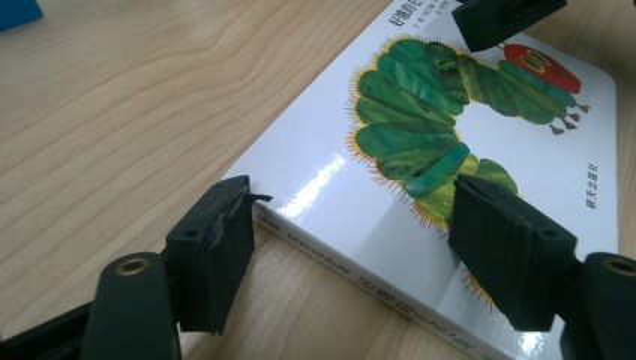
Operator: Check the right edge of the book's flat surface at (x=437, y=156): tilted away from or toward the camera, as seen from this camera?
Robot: Away from the camera
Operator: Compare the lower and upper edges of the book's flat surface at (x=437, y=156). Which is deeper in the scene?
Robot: The upper edge
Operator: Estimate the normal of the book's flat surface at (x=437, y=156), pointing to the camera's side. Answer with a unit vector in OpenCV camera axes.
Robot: (0.16, -0.51, -0.84)
